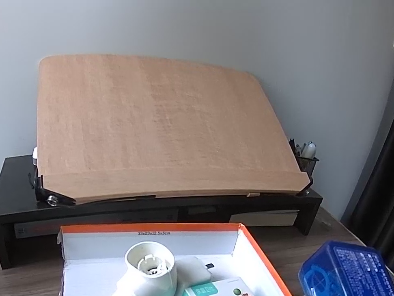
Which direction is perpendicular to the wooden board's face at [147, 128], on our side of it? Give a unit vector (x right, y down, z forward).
[0.38, -0.58, -0.72]

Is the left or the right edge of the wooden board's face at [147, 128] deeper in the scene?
The right edge

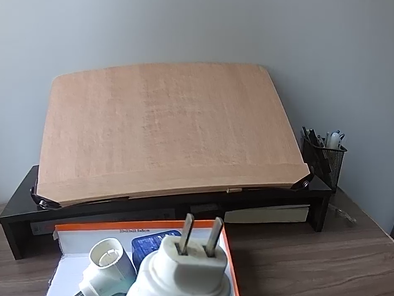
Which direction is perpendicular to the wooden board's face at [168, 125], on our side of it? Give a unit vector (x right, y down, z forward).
[0.11, -0.59, -0.80]

